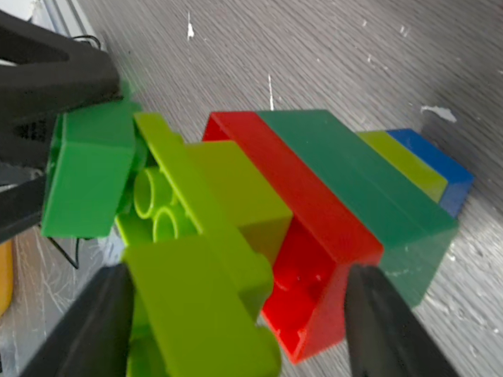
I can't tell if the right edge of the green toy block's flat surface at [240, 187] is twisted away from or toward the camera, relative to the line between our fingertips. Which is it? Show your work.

Normal (right, down, forward): x=0.29, y=-0.79, z=-0.54
Line between the fingertips: x=1.00, y=0.01, z=0.00
Result: Away

